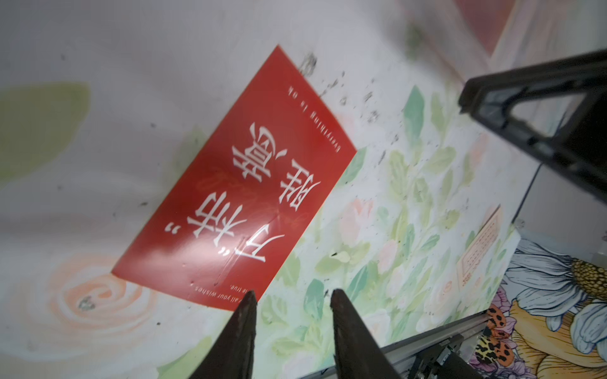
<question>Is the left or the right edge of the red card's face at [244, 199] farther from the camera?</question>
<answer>Right.</answer>
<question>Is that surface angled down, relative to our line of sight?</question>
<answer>Yes.</answer>
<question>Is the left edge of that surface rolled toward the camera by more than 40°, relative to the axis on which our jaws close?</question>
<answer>No.</answer>
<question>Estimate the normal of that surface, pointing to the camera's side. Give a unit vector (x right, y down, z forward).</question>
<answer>[0.52, 0.29, -0.80]</answer>
